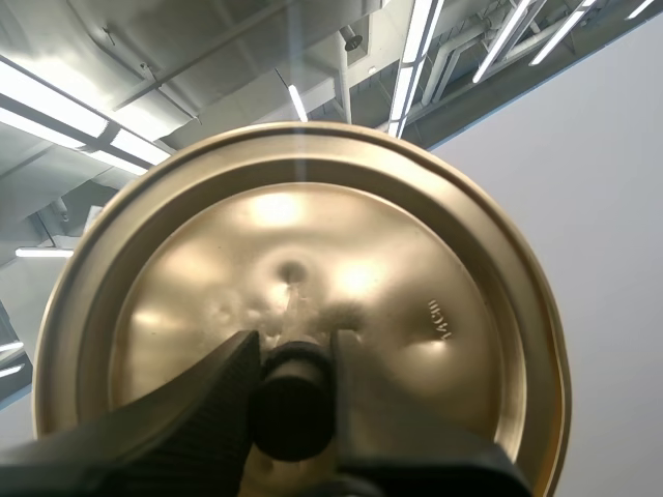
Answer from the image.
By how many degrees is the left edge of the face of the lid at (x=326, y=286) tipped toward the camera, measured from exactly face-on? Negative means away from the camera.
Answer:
-4
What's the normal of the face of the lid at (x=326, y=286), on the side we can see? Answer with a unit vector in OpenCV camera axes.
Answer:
x=-0.05, y=-0.08, z=-1.00
